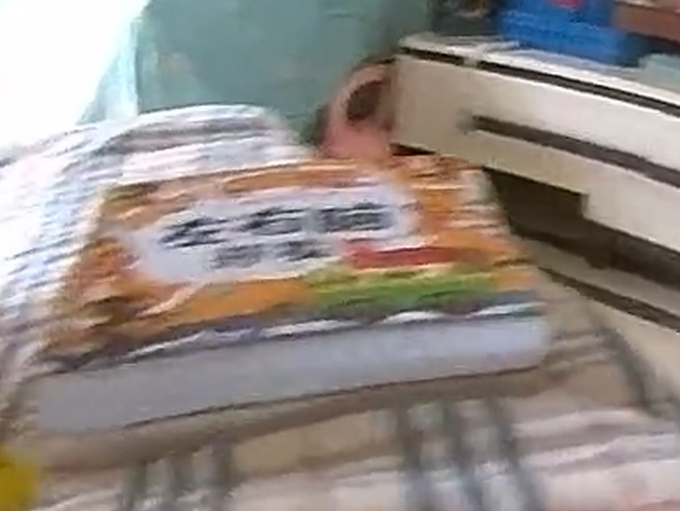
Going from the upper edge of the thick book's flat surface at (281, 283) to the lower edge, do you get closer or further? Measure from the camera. Closer
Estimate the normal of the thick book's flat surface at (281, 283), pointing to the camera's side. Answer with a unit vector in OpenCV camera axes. x=-0.02, y=-0.92, z=-0.38
